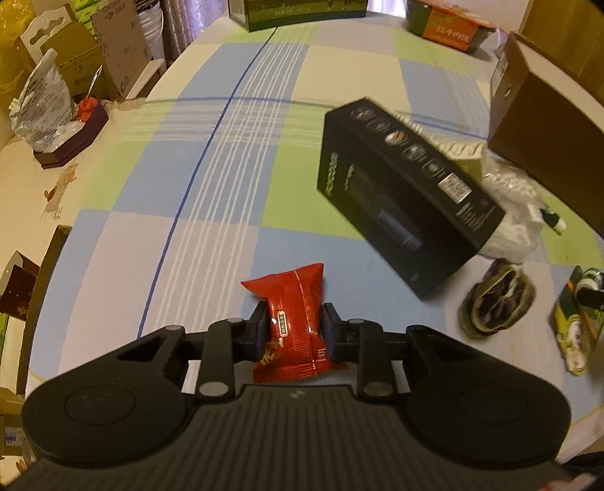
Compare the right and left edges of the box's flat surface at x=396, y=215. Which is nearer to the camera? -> right
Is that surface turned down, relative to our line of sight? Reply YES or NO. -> YES
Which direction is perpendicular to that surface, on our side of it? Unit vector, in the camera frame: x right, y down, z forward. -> [-0.80, 0.50, -0.34]
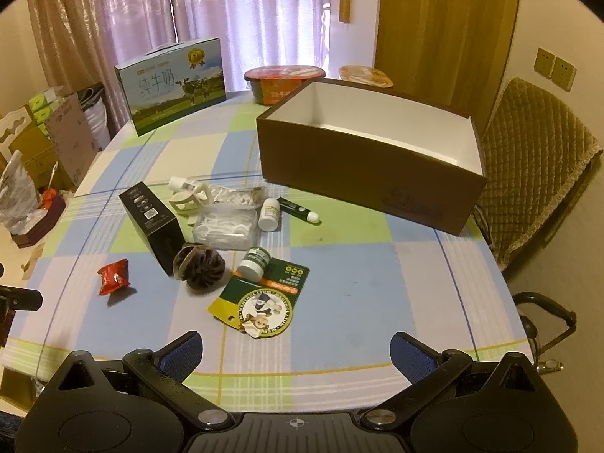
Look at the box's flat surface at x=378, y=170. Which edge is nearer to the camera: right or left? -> right
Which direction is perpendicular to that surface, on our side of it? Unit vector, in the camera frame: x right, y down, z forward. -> [-0.39, 0.67, -0.63]
